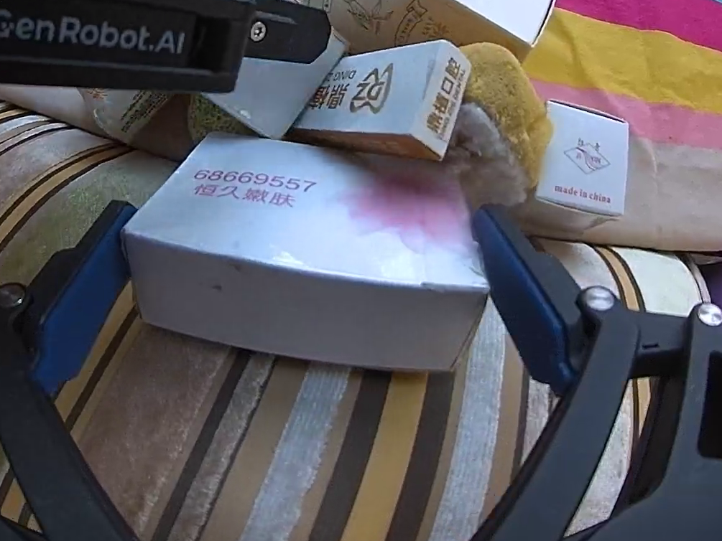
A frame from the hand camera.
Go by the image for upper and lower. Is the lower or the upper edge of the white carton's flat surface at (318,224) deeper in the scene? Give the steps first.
Normal (right, down, forward): [0.12, -0.73, -0.68]
Result: Upper

